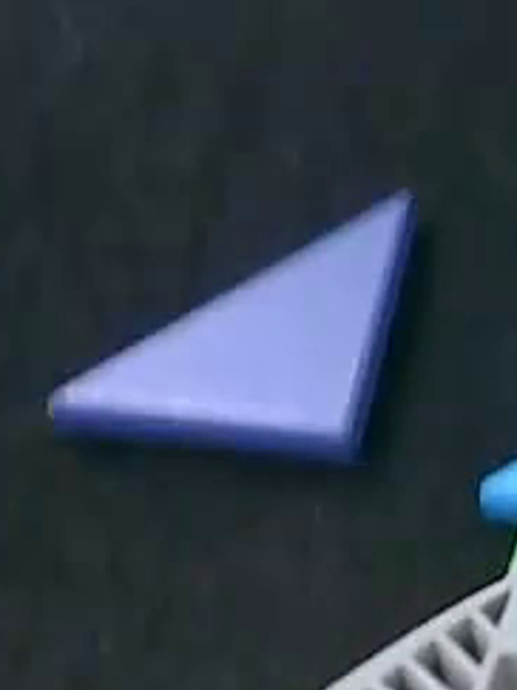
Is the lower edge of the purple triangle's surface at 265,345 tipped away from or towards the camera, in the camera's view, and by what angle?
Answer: towards by 33 deg
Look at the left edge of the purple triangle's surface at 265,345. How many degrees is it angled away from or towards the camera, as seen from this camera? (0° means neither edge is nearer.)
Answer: away by 15 deg
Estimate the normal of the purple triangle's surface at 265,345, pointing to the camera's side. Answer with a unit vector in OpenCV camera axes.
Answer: x=-0.23, y=-0.53, z=-0.82
